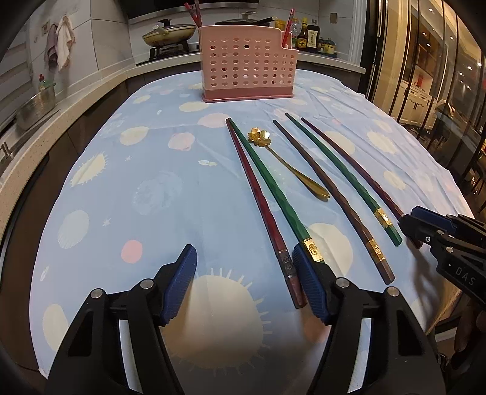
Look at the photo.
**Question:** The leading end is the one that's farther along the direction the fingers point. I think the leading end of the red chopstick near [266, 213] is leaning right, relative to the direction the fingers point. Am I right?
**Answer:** Nope

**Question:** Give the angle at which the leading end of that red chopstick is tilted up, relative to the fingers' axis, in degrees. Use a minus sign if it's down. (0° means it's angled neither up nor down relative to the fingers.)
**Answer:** 33

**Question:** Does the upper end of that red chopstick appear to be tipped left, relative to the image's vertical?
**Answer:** Yep

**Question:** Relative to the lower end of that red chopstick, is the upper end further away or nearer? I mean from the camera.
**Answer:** Further away

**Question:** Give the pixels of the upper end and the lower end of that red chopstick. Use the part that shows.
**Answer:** [226, 119] and [302, 307]

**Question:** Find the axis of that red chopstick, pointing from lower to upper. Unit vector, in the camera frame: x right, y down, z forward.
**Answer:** x=-0.24, y=-0.73, z=0.64

